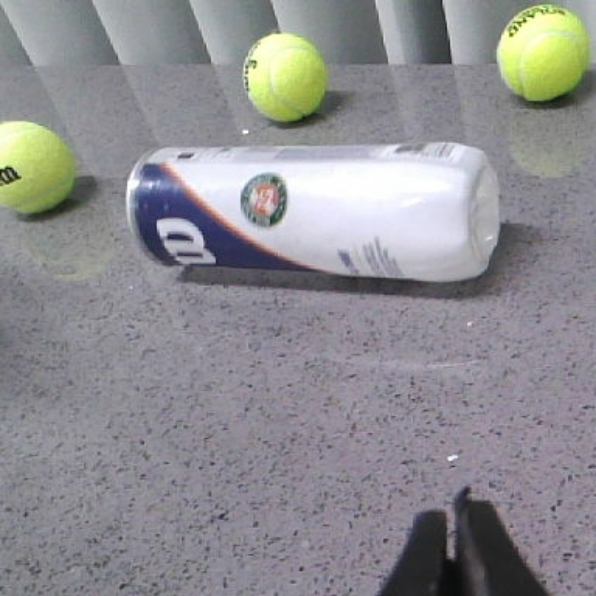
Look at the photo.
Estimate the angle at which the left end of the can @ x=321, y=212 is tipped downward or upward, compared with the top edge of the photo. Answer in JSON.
{"direction": "none", "degrees": 0}

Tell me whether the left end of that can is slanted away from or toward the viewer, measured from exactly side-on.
away

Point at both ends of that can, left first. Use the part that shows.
x=126, y=212 and x=499, y=211

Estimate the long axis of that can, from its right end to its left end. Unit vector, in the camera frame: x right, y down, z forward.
x=-0.86, y=-0.02, z=0.51

